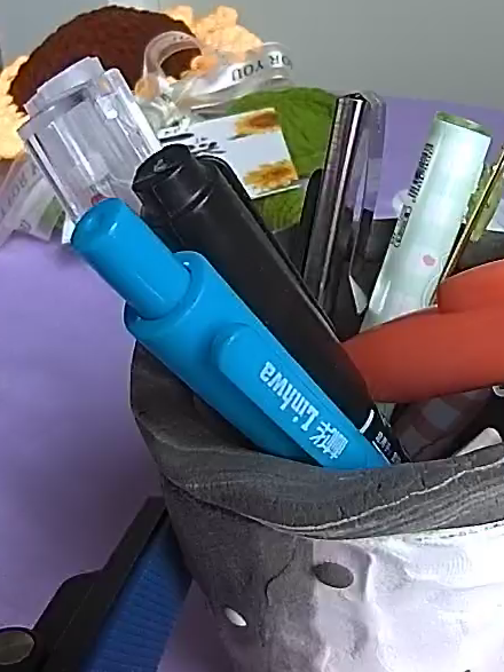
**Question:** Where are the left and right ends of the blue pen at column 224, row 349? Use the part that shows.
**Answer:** column 88, row 209 and column 366, row 485

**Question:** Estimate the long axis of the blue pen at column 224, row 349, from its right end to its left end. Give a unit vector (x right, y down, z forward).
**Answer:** [-0.59, -0.61, -0.52]

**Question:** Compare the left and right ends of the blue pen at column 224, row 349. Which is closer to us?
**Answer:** Left.

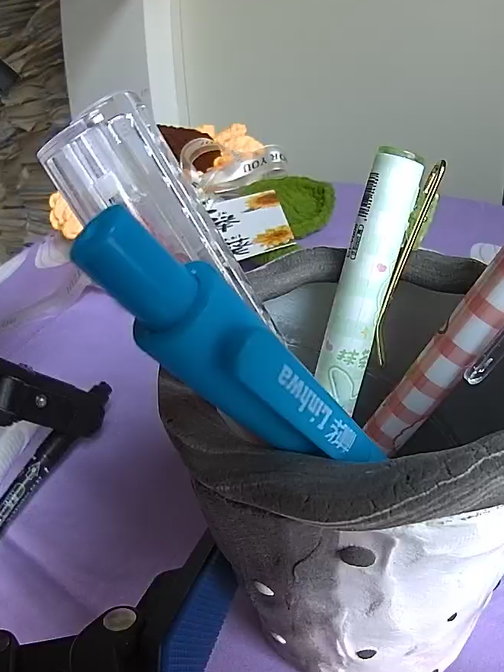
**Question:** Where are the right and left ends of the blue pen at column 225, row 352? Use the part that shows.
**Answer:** column 371, row 476 and column 85, row 225

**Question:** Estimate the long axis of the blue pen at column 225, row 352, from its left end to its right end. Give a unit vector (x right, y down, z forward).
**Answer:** [0.60, 0.57, 0.57]

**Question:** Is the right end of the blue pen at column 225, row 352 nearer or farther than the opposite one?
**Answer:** Farther.

